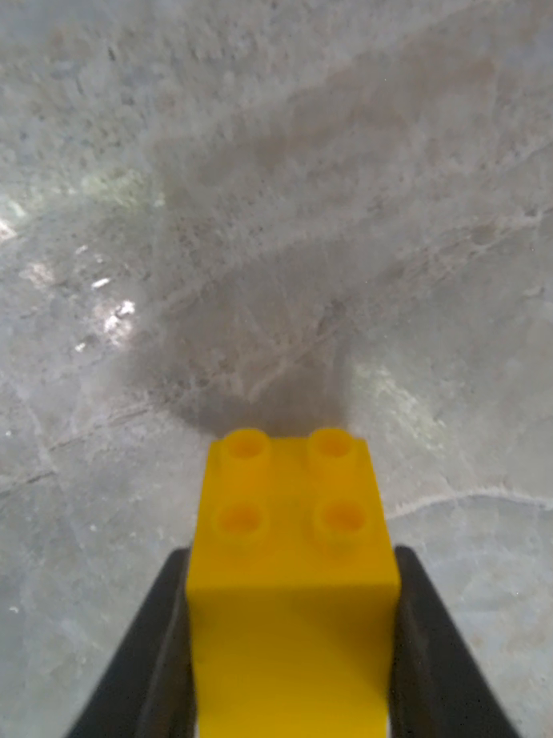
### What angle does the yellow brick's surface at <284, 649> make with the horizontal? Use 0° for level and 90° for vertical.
6°

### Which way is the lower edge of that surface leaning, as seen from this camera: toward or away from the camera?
away from the camera

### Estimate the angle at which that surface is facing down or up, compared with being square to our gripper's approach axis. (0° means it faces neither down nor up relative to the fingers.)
up by 11°

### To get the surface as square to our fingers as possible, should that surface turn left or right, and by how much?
0°

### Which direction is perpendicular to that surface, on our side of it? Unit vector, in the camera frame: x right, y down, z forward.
[-0.01, 0.42, -0.91]

